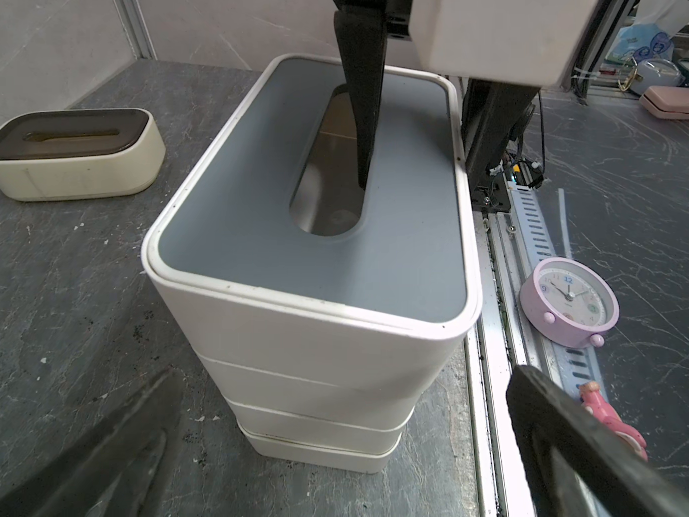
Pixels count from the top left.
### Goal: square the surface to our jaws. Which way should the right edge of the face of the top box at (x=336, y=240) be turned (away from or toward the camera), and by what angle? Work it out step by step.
Normal (right, down, forward): x=0.06, y=-0.58, z=-0.81
Line between the fingertips: x=1.00, y=0.00, z=-0.01
Result: Turn it 4 degrees toward the camera.

